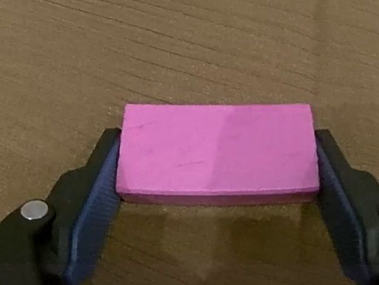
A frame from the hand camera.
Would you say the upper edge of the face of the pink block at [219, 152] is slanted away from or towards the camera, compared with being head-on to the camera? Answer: Away
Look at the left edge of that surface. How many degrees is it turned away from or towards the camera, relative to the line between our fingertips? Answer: Towards by 1°
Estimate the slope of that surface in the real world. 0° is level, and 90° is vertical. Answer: 1°
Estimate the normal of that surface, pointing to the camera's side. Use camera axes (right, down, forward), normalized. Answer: (-0.05, -0.34, -0.94)
